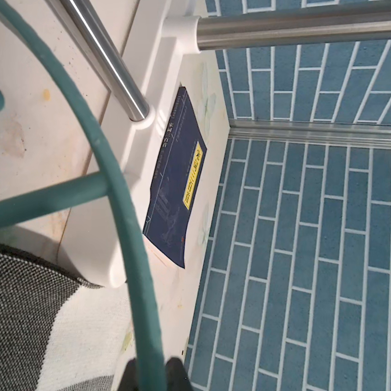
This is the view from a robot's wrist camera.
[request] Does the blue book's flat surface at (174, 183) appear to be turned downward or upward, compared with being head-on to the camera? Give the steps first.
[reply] Normal (right, down, forward): [0.94, 0.12, -0.31]
Result: down
